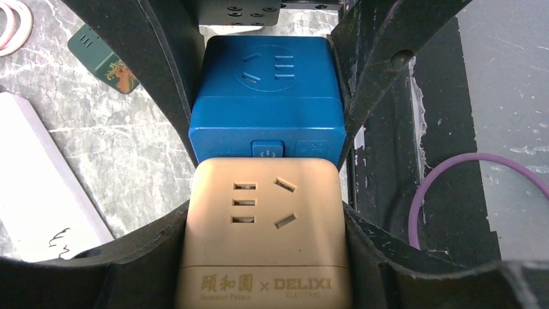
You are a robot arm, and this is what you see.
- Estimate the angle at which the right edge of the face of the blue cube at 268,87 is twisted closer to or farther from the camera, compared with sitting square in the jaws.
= Farther by 1 deg.
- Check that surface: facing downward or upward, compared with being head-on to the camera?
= Up.
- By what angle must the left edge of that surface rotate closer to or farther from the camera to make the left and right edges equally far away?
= Turn it closer to the camera by 2 deg.
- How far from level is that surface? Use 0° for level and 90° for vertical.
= 21 deg.
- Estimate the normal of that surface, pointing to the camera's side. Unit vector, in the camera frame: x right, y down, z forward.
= [-0.01, -0.53, -0.85]
